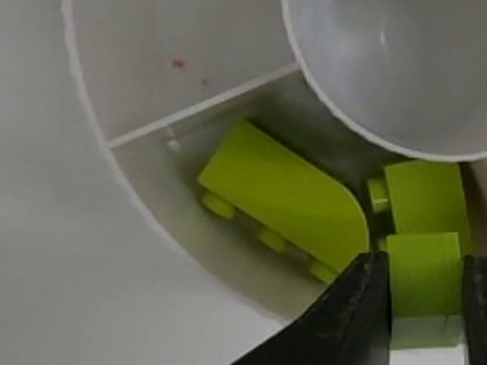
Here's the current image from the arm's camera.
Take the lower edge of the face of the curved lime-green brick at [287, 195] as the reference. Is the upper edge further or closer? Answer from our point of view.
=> closer
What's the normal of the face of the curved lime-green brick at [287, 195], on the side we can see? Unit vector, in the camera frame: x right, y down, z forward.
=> (-0.09, 0.14, -0.99)
